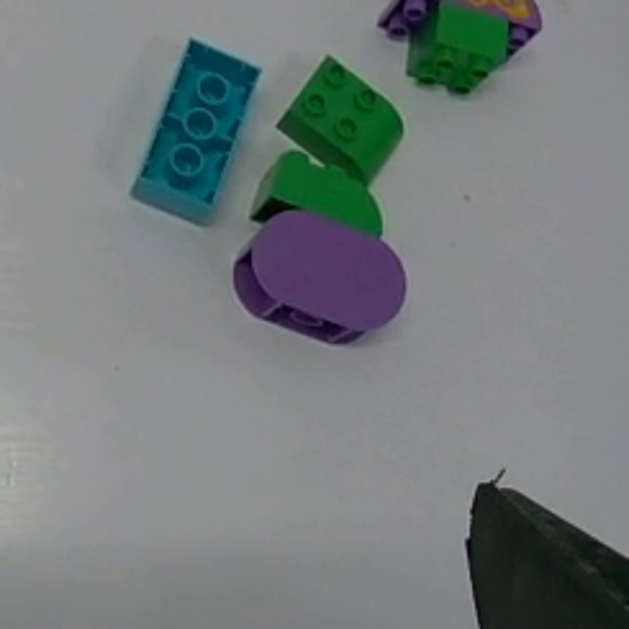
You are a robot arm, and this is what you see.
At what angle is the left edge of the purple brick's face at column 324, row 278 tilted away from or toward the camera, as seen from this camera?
19° toward the camera.
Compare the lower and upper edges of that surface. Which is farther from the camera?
The upper edge.
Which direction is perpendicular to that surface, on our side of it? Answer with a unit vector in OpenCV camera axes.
x=0.31, y=-0.19, z=-0.93
